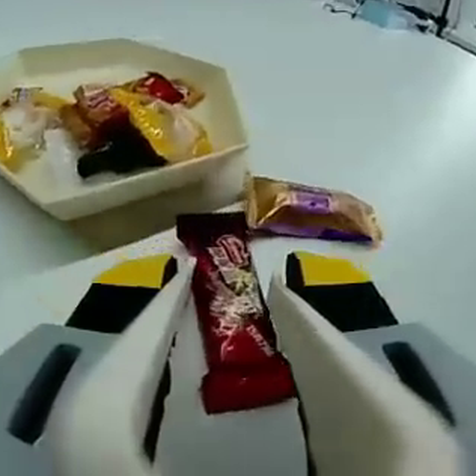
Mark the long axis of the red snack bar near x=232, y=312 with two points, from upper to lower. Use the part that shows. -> x=216, y=211 and x=251, y=409
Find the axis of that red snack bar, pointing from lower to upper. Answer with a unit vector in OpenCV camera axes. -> x=-0.17, y=-0.83, z=0.54
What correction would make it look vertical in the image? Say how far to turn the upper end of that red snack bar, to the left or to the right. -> Turn it right by 10 degrees.
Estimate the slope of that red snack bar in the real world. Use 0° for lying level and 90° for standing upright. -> 3 degrees.
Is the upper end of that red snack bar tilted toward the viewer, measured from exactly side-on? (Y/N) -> N
